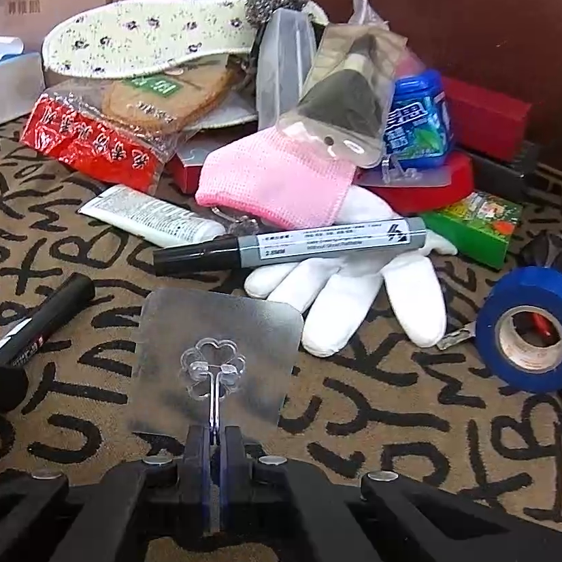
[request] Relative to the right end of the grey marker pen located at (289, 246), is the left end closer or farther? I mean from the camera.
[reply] Closer.
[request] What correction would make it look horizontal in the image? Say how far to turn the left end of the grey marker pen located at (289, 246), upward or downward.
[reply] Turn it 7° upward.
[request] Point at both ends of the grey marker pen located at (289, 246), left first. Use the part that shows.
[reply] (153, 265) and (425, 231)
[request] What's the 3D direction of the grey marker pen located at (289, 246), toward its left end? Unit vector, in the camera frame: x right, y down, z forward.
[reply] [-0.98, 0.13, -0.12]
